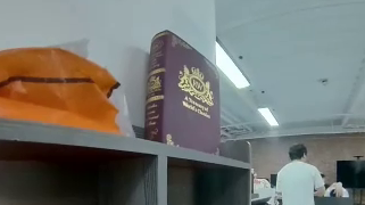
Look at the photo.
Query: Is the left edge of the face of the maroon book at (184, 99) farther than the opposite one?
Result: no
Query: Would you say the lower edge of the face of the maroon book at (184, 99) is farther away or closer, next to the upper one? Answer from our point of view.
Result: closer
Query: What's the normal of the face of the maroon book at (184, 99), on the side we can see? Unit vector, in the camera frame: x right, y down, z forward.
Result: (0.71, -0.29, -0.64)
